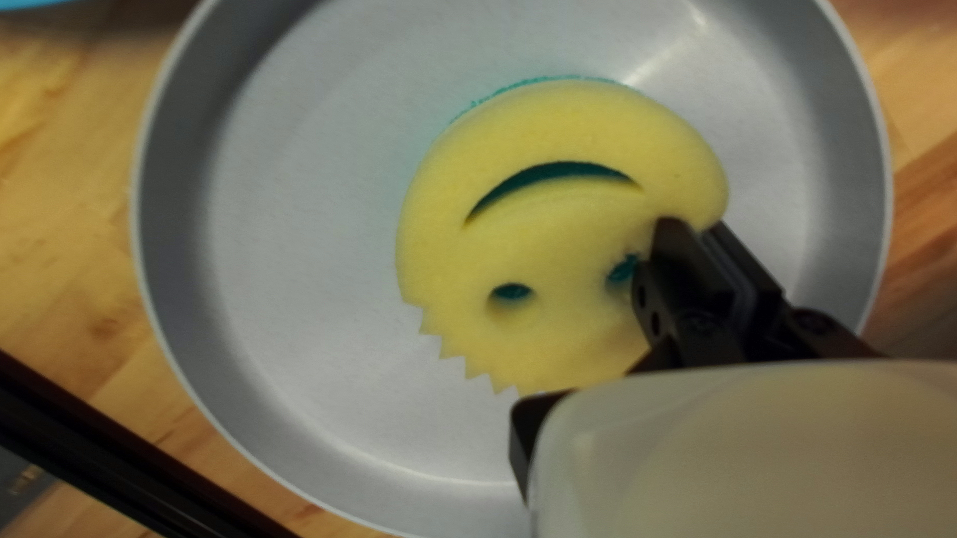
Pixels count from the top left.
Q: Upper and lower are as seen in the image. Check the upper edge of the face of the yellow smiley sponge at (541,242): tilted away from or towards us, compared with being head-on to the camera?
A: Towards.
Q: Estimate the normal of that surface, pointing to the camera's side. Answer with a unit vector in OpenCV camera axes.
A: x=0.01, y=0.53, z=-0.85
